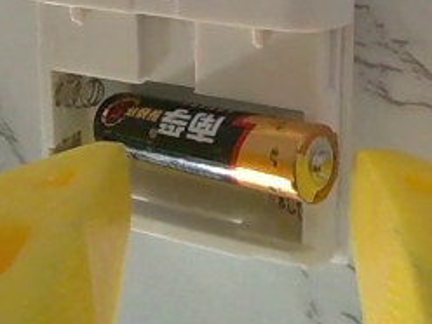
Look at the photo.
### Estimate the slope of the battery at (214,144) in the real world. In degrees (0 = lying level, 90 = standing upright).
7°

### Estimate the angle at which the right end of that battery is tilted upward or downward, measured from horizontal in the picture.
Downward by 13°

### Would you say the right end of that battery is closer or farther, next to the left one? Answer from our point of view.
Closer

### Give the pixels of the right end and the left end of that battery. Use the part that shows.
(336,172) and (94,116)

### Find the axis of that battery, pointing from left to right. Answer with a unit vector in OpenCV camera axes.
x=0.85, y=0.20, z=-0.48

